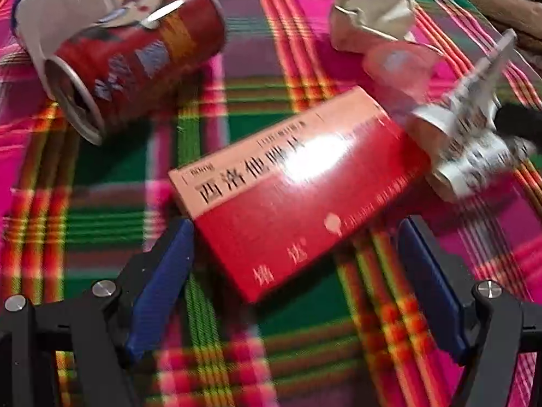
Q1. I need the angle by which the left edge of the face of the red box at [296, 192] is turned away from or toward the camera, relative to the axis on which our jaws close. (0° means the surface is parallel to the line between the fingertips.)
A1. 10° toward

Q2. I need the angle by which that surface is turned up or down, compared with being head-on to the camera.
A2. 26° up

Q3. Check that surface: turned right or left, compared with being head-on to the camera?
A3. right

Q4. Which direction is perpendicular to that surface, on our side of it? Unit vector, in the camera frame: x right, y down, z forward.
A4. (0.12, -0.40, -0.91)

